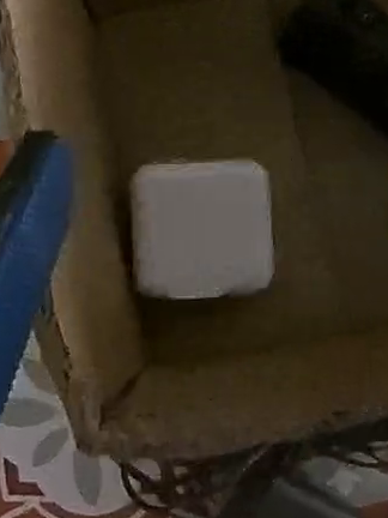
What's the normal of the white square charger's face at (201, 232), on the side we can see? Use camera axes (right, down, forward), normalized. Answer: [-0.03, 0.09, -1.00]
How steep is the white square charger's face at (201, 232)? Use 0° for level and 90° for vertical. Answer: 10 degrees.
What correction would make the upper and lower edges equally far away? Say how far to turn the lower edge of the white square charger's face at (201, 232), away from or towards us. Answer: Turn it 3 degrees towards us.
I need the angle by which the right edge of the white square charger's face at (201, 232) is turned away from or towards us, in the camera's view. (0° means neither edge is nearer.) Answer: 1 degree towards.
